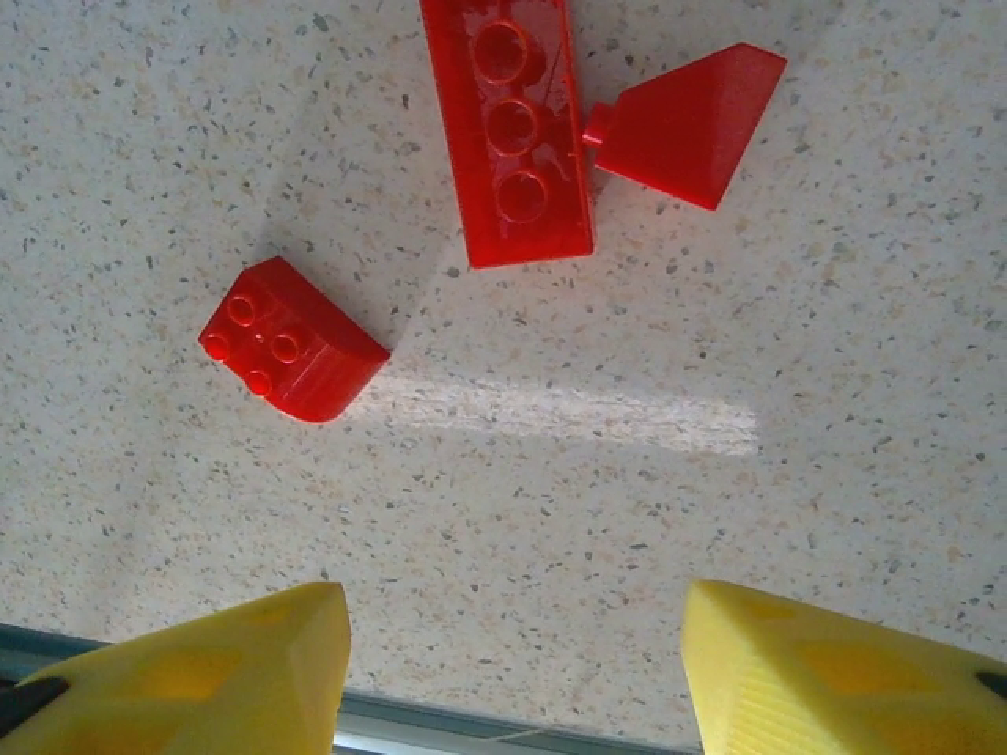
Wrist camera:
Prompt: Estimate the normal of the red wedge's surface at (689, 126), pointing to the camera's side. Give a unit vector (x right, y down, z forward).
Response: (-0.21, 0.38, -0.90)

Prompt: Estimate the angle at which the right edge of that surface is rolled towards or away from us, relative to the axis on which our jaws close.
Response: 11 degrees towards

